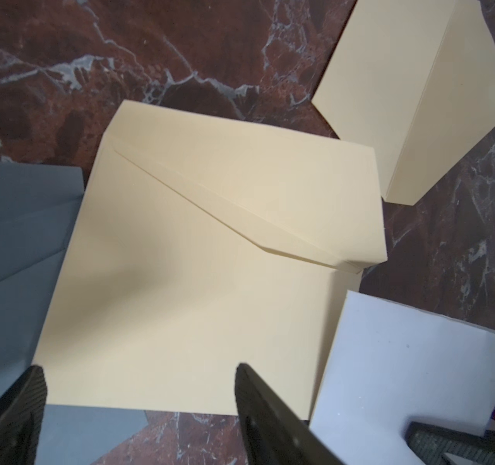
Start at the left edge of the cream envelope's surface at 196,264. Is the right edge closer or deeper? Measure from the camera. deeper
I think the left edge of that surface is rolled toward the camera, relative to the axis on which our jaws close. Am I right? yes
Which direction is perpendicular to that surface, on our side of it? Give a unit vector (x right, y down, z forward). x=0.71, y=0.06, z=-0.70
